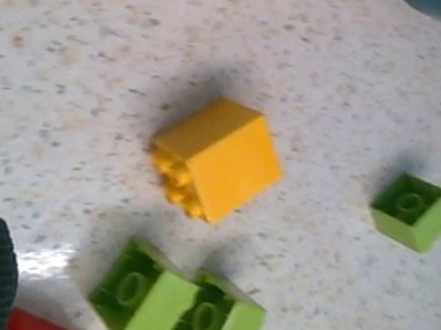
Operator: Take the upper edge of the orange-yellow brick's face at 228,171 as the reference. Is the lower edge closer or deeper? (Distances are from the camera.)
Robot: Deeper
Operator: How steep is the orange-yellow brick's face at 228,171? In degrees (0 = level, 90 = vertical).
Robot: 1°
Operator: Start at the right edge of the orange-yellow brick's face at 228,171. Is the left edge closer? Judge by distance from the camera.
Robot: Yes
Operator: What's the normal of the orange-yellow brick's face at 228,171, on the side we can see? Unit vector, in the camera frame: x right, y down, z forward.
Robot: x=0.53, y=0.30, z=-0.80
